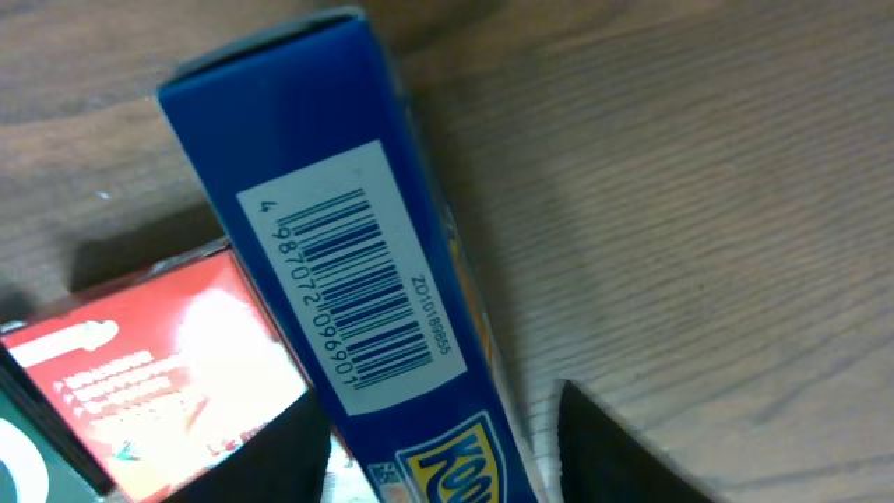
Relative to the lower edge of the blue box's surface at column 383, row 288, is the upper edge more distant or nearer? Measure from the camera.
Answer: nearer
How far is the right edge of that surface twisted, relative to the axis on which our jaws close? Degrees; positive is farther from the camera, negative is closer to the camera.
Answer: 8
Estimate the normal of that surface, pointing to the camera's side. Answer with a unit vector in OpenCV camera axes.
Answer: (0.14, 0.28, -0.95)
